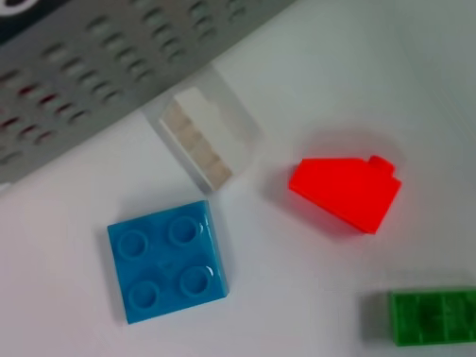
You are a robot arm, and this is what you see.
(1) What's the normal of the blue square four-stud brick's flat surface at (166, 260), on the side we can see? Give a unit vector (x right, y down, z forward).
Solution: [-0.07, -0.07, -1.00]
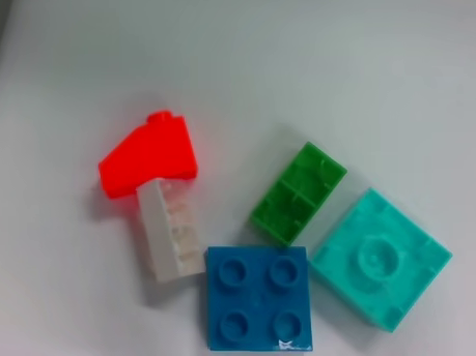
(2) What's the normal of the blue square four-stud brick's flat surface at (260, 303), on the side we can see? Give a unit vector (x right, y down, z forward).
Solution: [0.09, -0.20, -0.98]
